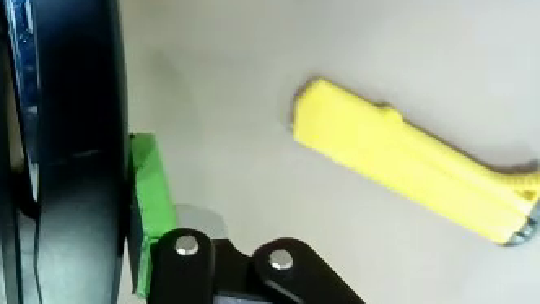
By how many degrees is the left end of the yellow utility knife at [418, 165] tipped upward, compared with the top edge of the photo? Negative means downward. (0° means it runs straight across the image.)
27
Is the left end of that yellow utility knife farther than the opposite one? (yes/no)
No.
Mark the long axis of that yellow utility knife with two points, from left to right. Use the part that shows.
[294, 103] and [537, 227]
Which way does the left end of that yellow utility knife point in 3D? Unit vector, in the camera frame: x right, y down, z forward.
[-0.84, -0.38, -0.38]
